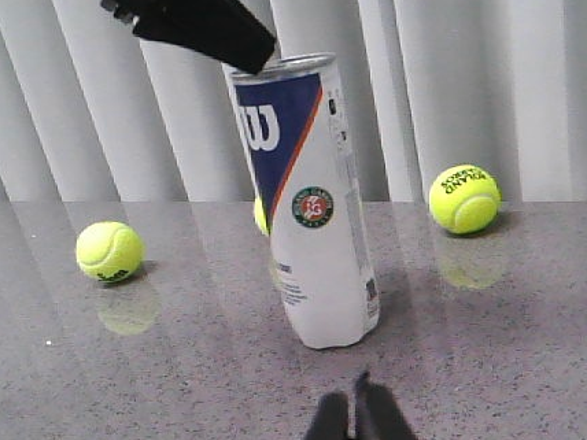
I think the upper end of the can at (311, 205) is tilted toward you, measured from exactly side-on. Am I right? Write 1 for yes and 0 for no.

1

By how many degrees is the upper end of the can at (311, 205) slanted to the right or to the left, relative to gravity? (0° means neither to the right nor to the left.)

right by 2 degrees

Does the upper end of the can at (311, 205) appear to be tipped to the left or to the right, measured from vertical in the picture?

left

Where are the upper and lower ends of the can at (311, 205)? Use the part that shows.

(282, 58) and (338, 347)

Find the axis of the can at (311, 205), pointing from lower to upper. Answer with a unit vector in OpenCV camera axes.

(-0.19, -0.91, -0.38)

